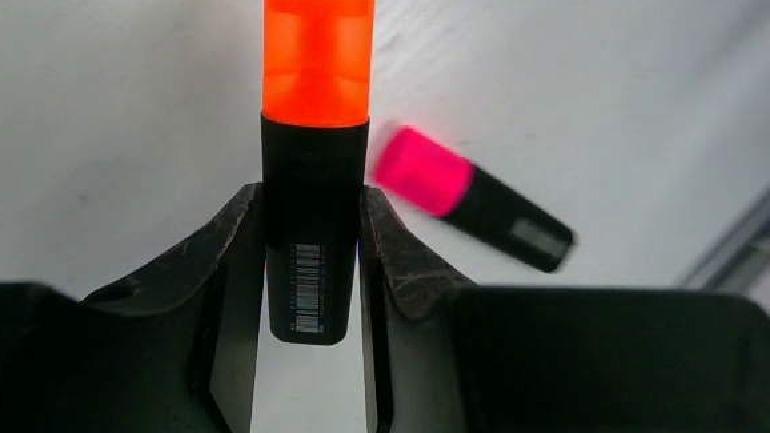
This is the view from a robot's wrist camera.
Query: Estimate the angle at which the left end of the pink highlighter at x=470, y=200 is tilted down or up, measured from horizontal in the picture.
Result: 31° up.
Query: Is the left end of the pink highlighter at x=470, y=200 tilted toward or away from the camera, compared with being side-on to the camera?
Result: Toward.
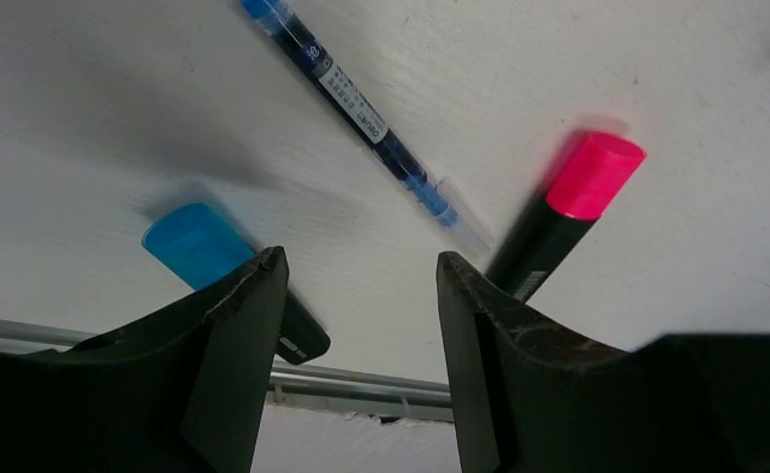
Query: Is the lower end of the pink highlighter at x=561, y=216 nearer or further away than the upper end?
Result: Further away.
